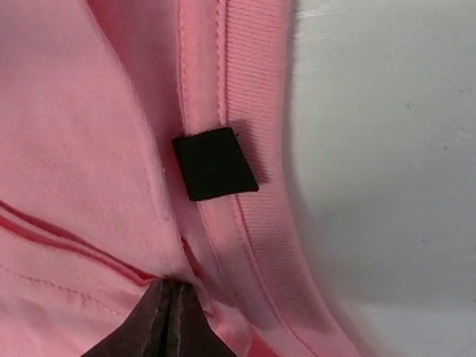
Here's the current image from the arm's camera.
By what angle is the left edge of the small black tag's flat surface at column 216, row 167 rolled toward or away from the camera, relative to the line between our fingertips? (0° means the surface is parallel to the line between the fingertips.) 21° away from the camera
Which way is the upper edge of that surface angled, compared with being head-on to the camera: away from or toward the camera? toward the camera
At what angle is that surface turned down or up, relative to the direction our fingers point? 13° up
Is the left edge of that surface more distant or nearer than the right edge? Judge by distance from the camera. more distant
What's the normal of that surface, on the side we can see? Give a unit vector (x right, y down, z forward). (-0.29, 0.49, -0.82)
